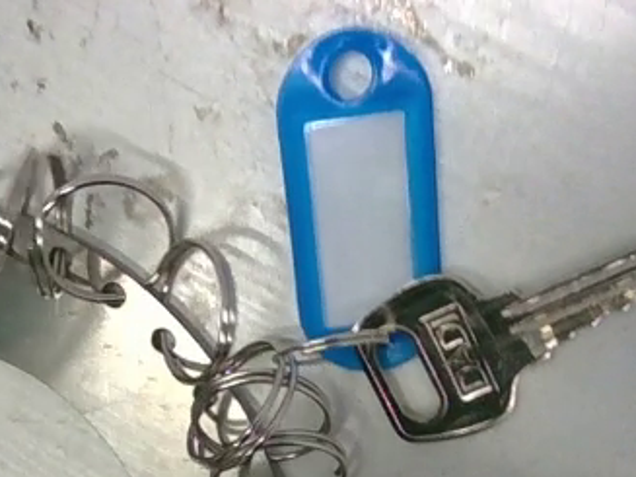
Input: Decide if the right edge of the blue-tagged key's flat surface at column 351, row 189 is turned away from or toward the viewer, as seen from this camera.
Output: Toward
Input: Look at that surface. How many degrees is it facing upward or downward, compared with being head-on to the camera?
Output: Down by 4 deg
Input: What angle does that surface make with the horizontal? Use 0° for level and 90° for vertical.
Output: 1 deg
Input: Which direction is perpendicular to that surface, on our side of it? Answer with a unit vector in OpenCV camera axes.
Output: [-0.26, 0.12, -0.96]
